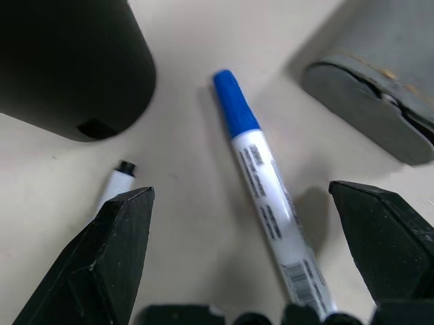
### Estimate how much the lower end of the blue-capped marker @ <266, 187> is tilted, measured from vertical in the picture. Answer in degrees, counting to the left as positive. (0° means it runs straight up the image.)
-22

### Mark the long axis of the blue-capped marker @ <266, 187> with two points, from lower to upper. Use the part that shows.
<319, 320> and <220, 71>

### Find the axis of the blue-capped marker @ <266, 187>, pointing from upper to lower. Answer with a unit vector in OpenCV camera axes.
[0.33, 0.91, -0.25]

